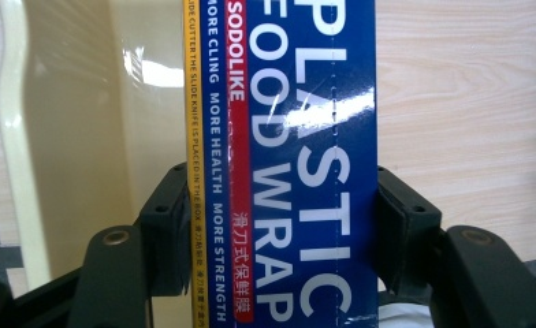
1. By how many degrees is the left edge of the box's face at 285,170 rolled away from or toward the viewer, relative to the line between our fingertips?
4 degrees toward the viewer
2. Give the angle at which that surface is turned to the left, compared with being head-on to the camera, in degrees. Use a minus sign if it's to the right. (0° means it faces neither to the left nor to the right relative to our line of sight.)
-11
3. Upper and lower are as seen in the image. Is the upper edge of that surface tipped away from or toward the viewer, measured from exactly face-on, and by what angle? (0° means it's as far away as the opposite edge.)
2 degrees toward the viewer
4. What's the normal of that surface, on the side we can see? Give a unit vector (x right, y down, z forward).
(0.14, 0.02, -0.99)
